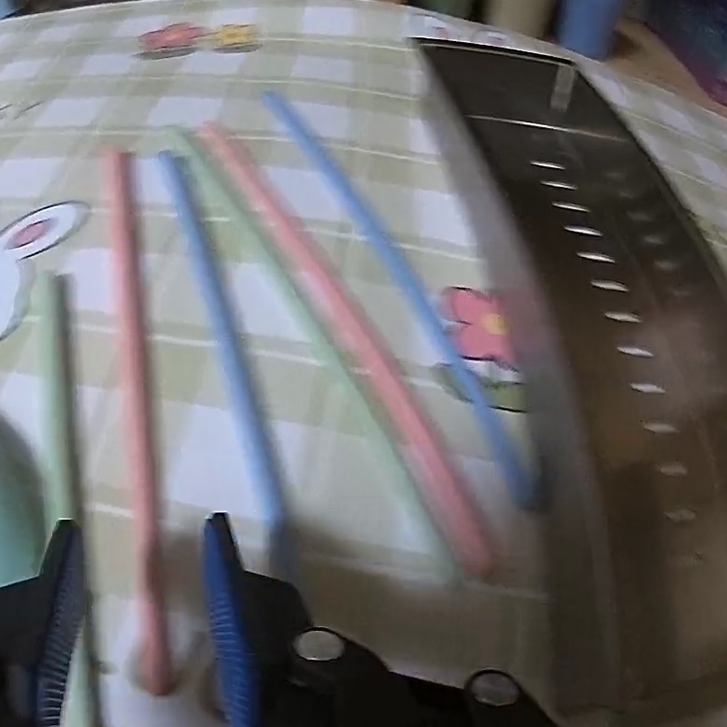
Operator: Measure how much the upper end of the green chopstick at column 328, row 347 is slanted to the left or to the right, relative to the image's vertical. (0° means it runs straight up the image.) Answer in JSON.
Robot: {"direction": "left", "degrees": 32}
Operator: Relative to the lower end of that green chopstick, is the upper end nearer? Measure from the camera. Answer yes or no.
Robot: No.
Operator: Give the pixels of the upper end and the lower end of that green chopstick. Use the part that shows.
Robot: column 177, row 128 and column 455, row 579
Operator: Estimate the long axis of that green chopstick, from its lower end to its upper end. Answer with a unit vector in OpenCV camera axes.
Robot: x=-0.48, y=-0.76, z=0.44
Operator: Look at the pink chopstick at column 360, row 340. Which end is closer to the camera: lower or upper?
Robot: Lower.
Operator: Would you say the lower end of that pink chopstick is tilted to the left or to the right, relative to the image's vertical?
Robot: Right.
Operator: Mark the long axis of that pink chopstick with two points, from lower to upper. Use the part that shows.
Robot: column 487, row 573 and column 205, row 123
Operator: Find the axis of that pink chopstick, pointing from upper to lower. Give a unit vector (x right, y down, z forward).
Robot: x=0.47, y=0.76, z=-0.46
